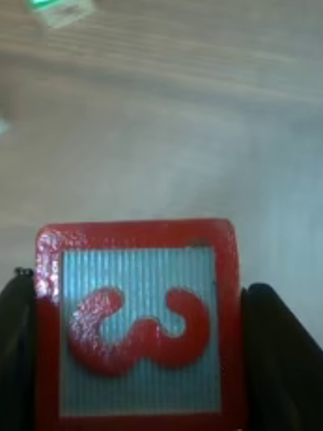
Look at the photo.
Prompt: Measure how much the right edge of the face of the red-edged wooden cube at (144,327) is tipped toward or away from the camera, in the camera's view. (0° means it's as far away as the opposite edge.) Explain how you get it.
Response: Normal (right, down, forward): x=-0.01, y=-0.17, z=-0.99
Result: Toward by 2°.

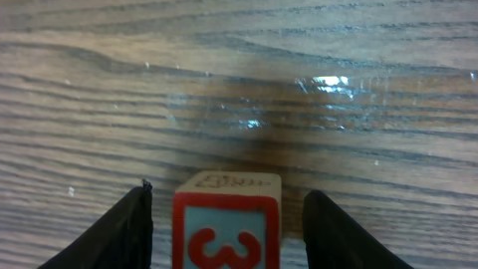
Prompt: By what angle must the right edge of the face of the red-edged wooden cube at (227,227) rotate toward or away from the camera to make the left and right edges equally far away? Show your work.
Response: Normal (right, down, forward): x=-0.13, y=0.06, z=-0.99
Result: Turn it away from the camera by 10°.

